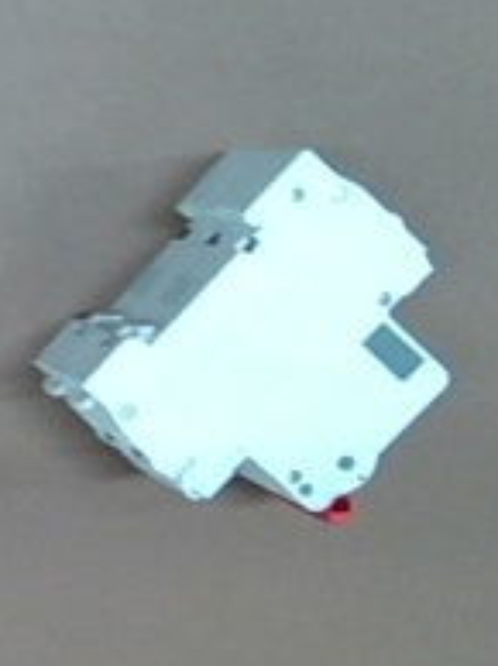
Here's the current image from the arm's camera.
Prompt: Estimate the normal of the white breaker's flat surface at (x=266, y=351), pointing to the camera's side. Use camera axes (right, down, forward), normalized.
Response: [0.45, 0.14, -0.88]

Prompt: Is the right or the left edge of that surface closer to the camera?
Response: Left

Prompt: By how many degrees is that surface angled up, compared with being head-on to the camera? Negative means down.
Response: -10

